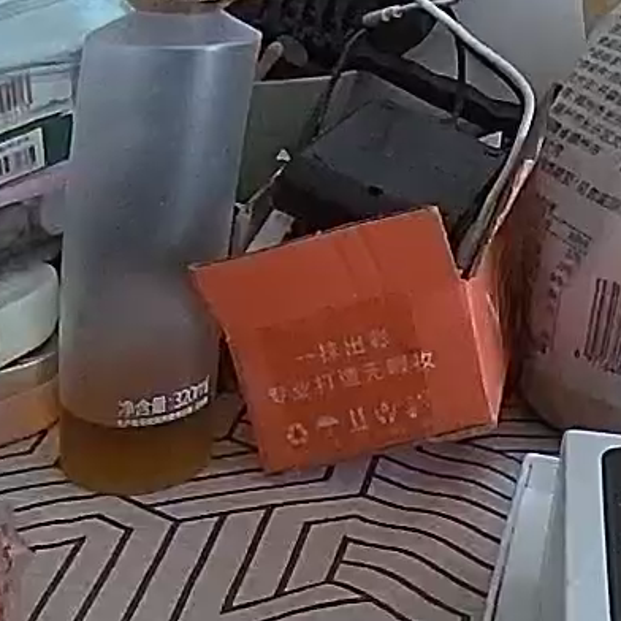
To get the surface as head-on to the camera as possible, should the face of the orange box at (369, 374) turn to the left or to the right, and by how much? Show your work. Normal (right, down, forward): x=-0.12, y=0.40, z=-0.91
Result: Turn it 5° to the right.
